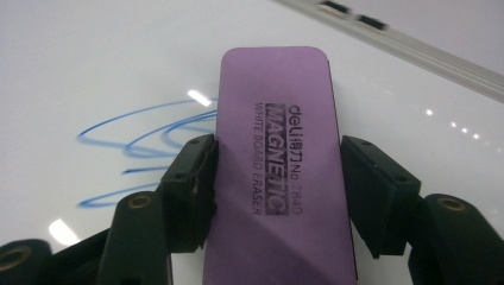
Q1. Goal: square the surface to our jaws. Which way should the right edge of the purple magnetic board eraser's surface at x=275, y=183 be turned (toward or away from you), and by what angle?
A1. turn it 3 degrees away from me

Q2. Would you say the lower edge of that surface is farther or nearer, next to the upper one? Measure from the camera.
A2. nearer

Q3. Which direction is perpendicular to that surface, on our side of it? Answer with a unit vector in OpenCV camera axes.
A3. (-0.04, -0.35, -0.94)

